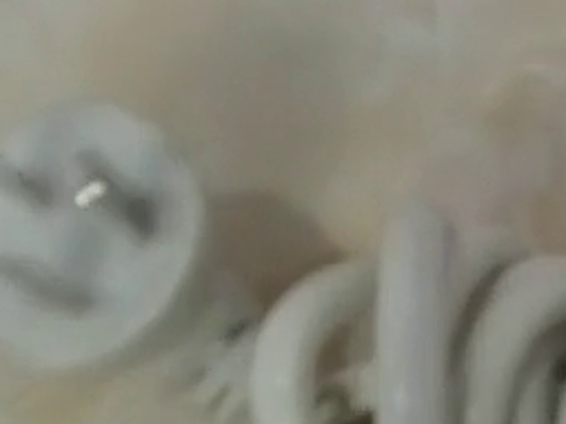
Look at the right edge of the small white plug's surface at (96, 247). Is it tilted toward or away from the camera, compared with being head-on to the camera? toward
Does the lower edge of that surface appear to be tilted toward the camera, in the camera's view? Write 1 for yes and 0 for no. 1
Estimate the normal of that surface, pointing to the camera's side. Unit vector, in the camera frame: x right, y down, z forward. [-0.23, -0.28, -0.93]
